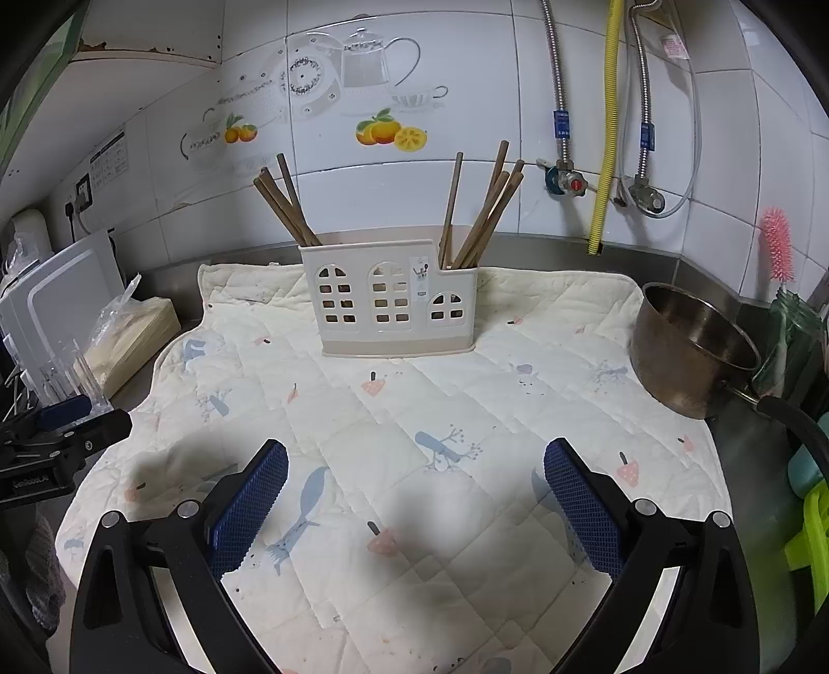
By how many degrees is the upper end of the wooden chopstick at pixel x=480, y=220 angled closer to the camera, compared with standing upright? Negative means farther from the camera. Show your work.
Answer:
Ends: upper x=506, y=171; lower x=455, y=269
Axis, lower to upper (right, down, forward): [0.25, -0.51, -0.82]
Up: [-0.05, -0.84, -0.53]
Result: 23
